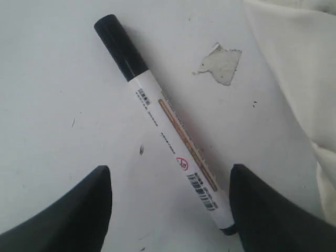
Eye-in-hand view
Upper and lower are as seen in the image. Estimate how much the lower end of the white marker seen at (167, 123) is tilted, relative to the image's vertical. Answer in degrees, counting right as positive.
32
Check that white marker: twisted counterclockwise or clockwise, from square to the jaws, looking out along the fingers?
counterclockwise
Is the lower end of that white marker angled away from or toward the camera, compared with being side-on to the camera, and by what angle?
9° away
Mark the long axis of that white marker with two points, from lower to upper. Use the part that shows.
(235, 232) and (102, 18)
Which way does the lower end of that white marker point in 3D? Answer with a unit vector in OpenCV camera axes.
x=0.52, y=0.84, z=0.14
